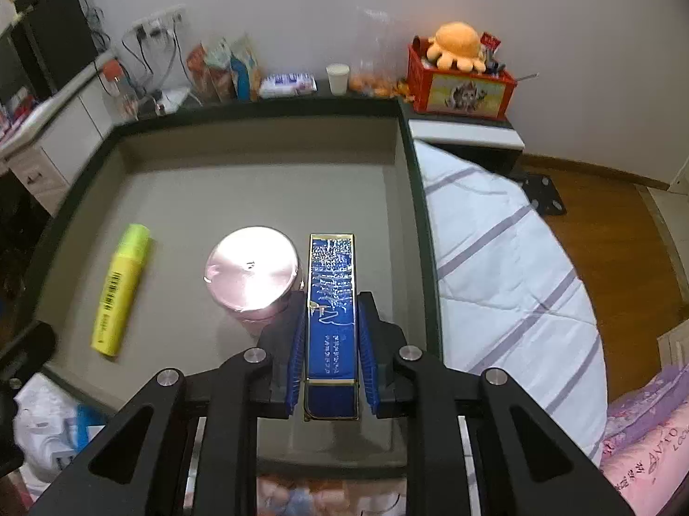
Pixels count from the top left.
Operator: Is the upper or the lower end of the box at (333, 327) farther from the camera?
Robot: Upper
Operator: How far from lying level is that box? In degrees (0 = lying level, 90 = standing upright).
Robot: 2°
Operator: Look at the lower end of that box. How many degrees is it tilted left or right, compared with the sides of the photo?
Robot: 0°
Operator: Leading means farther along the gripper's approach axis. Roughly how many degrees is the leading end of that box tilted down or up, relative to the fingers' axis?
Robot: 39° up
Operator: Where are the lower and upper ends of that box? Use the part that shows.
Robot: (333, 419) and (334, 234)
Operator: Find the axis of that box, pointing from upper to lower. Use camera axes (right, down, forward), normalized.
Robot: x=0.02, y=0.86, z=-0.51
